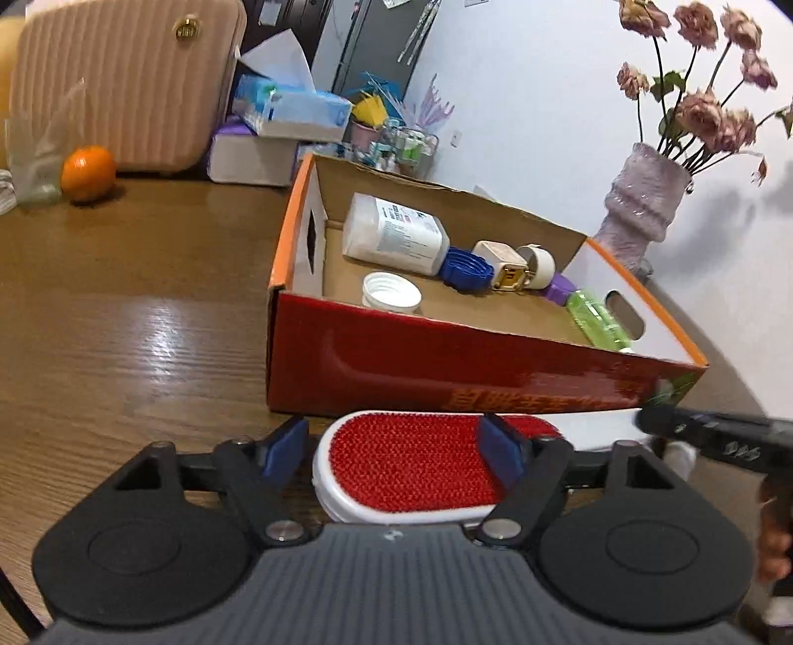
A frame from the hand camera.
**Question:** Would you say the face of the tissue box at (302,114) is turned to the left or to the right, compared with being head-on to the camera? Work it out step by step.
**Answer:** Normal (right, down, forward): x=0.56, y=0.62, z=-0.55
Result: Right

